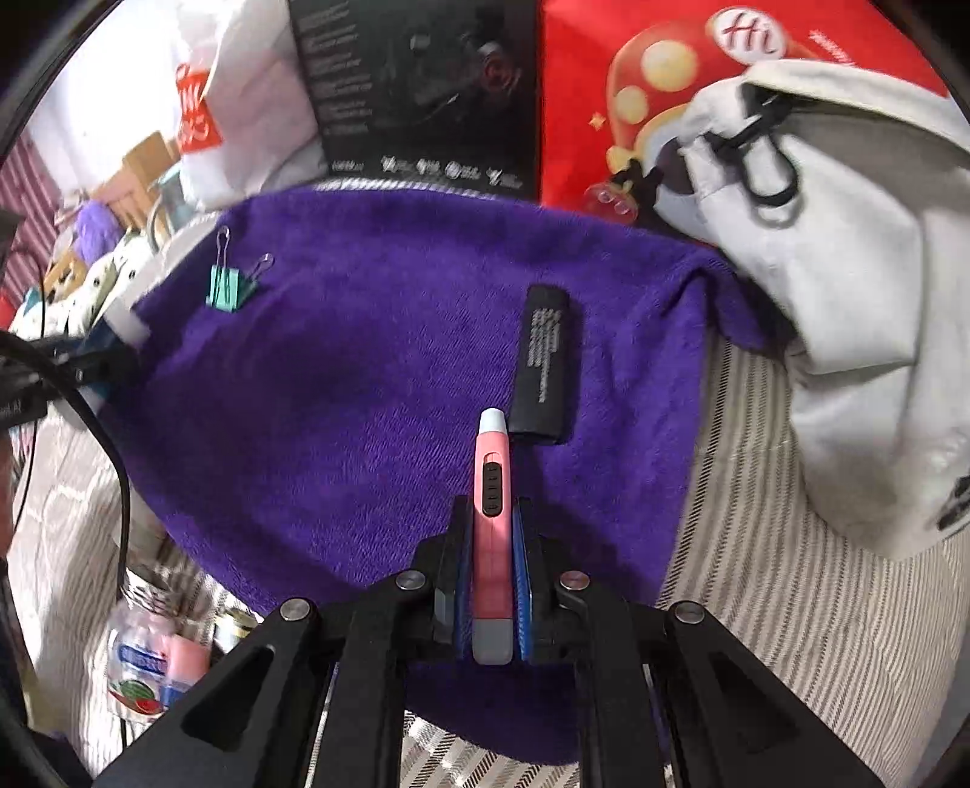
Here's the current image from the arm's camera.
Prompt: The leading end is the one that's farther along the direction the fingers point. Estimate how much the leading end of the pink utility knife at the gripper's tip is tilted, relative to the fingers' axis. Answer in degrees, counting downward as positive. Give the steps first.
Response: Ends: upper (492,408); lower (493,664)
Axis, lower to upper (right, down, forward): x=0.01, y=-0.81, z=0.59
Fingers: x=0.02, y=-0.21, z=0.98
Result: -42

